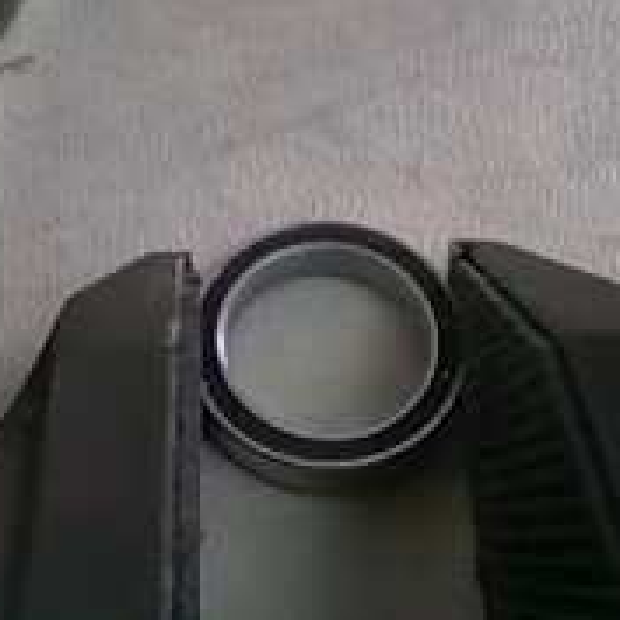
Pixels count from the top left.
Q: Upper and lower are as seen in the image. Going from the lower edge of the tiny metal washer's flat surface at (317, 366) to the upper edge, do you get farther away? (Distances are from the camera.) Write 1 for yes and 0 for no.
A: 1
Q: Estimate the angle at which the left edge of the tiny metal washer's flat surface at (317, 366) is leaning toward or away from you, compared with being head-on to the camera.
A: 5° toward me
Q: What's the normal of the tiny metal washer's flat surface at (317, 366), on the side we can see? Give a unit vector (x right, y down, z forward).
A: (0.07, -0.48, -0.88)
